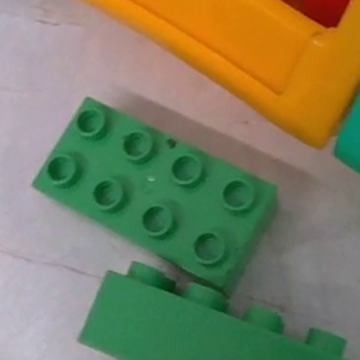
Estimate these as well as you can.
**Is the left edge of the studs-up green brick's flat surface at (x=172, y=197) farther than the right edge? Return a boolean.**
True

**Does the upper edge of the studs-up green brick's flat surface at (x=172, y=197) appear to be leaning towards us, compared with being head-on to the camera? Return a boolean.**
False

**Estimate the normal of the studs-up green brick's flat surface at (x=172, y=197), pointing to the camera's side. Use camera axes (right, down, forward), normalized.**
[-0.16, -0.32, -0.93]

